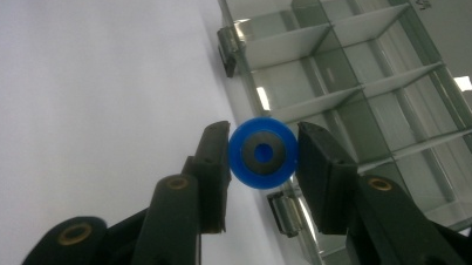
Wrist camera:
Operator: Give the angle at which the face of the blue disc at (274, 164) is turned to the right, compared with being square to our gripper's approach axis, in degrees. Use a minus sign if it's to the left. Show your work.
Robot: Normal (right, down, forward): x=-0.06, y=0.05, z=-1.00
Fingers: x=0.01, y=-0.32, z=0.95
Result: -3
